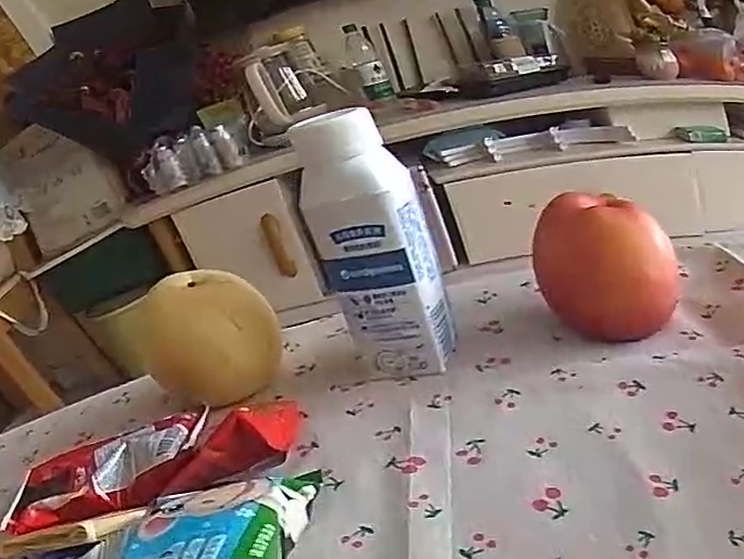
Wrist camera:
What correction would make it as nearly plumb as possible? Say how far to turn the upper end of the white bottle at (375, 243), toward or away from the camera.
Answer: Turn it 4 degrees toward the camera
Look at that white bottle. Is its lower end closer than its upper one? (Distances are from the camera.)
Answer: No
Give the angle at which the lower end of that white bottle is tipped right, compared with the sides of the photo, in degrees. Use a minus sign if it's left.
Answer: 18
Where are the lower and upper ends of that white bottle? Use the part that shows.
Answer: (413, 378) and (329, 113)
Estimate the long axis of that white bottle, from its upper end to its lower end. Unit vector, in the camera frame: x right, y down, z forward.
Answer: x=0.24, y=0.94, z=0.26
